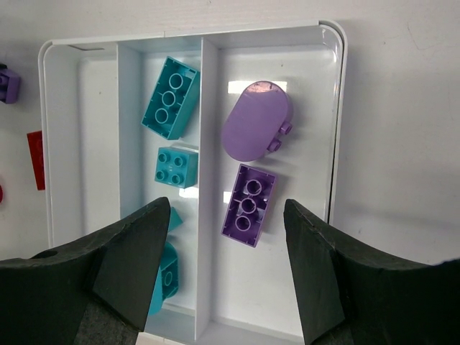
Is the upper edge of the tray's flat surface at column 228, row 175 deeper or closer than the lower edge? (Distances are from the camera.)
closer
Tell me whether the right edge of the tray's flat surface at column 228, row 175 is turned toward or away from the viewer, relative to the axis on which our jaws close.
toward the viewer
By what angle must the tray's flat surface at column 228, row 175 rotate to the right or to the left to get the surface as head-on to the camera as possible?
turn it to the right by 19 degrees
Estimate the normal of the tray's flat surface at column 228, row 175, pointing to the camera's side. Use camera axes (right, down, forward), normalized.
x=-0.32, y=0.13, z=-0.94
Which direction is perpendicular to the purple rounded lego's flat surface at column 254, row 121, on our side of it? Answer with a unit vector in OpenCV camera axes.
x=-0.31, y=0.15, z=-0.94
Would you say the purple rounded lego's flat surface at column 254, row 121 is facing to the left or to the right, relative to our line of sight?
to the left
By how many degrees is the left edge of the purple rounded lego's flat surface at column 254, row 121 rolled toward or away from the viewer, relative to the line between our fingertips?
away from the viewer by 16 degrees
